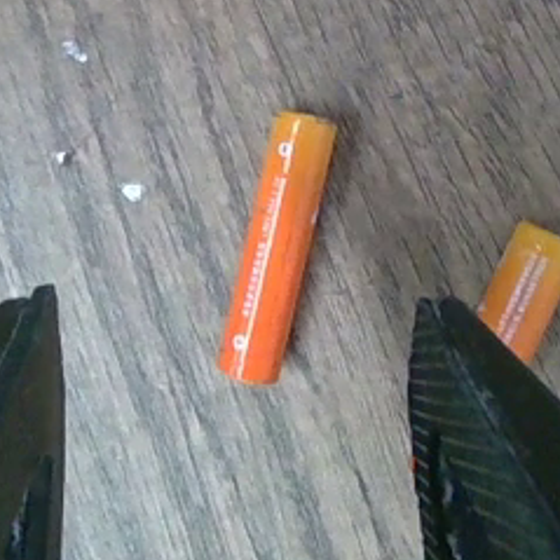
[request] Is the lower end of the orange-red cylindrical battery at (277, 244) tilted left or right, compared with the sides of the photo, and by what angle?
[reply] 12 degrees left
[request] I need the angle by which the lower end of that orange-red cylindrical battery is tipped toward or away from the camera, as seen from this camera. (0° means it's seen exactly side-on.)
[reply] 10 degrees away from the camera
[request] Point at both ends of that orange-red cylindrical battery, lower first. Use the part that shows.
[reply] (247, 383) and (305, 114)
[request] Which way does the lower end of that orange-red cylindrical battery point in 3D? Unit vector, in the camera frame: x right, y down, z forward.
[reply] (-0.21, 0.96, 0.20)
